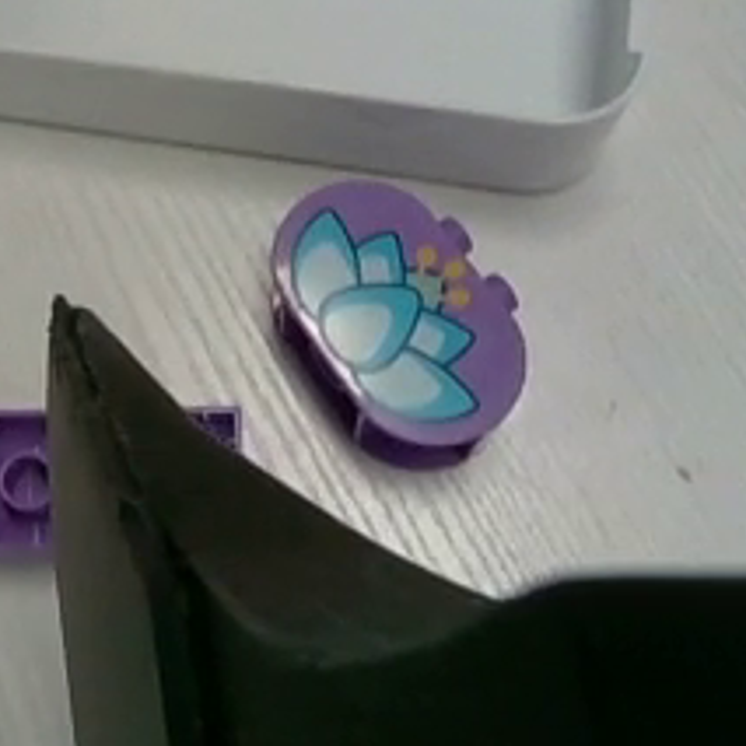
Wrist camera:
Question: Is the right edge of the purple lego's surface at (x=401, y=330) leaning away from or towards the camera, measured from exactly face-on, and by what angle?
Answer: 4° away from the camera

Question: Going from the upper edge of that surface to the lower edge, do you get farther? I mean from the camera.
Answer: no

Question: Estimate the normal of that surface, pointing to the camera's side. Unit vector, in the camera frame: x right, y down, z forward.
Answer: (0.05, -0.25, -0.97)

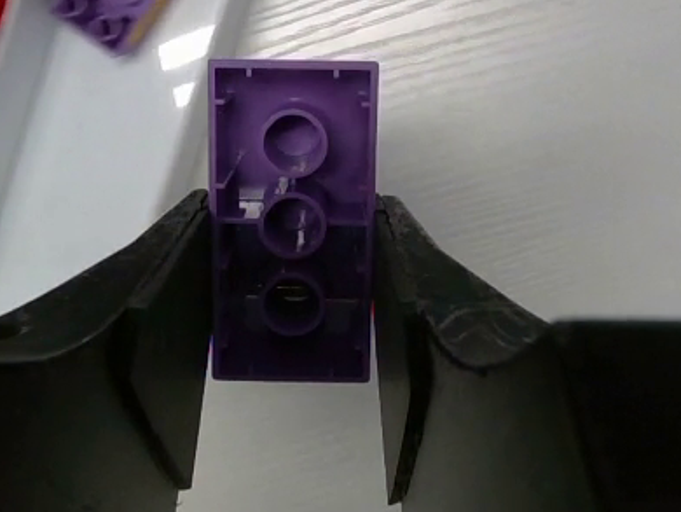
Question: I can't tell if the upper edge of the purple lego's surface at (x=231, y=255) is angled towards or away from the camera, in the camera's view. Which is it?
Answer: towards the camera

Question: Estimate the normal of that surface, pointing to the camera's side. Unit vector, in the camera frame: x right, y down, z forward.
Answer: (0.03, 0.29, -0.96)

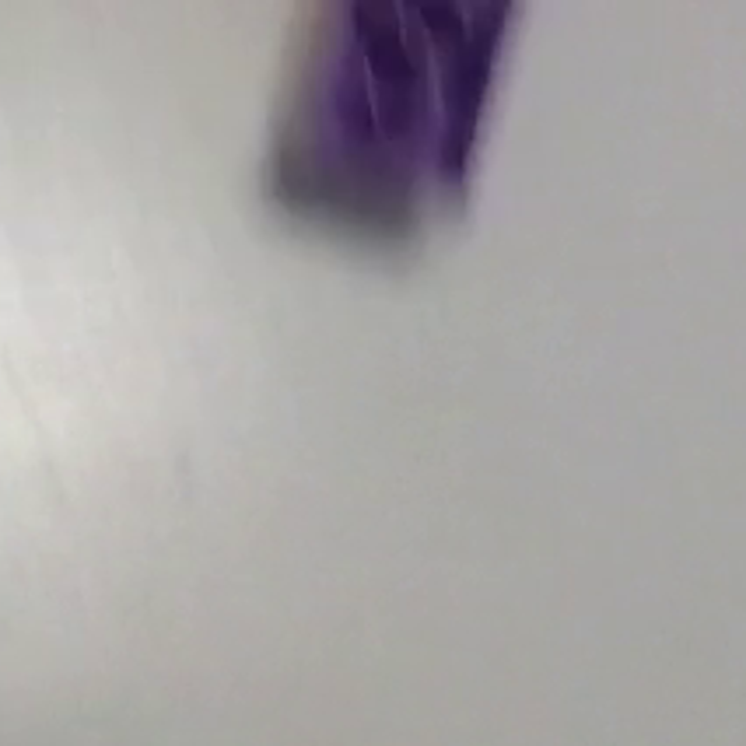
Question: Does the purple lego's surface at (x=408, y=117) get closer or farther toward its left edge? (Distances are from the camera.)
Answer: closer

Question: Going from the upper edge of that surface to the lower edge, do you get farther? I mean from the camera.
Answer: no

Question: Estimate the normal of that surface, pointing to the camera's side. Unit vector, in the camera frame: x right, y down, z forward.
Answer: (0.33, -0.17, -0.93)

